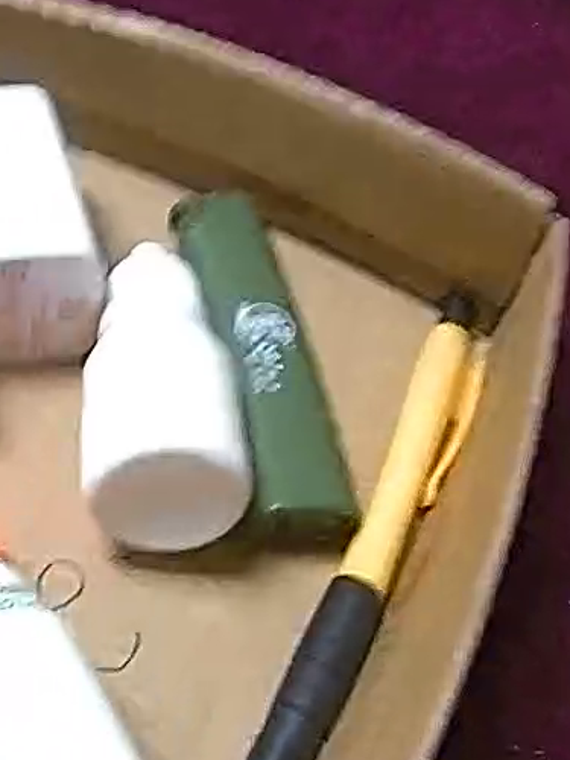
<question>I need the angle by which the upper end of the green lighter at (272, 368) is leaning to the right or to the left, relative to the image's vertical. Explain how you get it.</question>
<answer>Ends: upper (210, 191); lower (321, 549)
Result: To the left by 17 degrees</answer>
